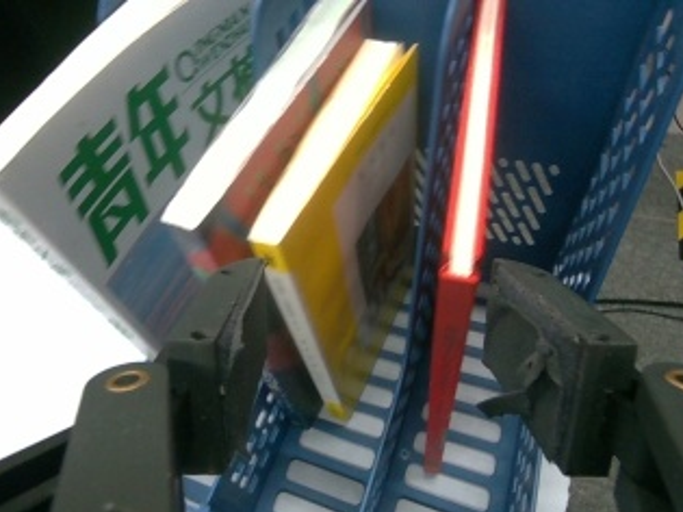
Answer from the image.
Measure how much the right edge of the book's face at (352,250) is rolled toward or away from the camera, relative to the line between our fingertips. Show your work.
Normal (right, down, forward): x=0.89, y=0.27, z=-0.36
Line between the fingertips: x=1.00, y=0.01, z=0.02
Result: Away from the camera by 62°.
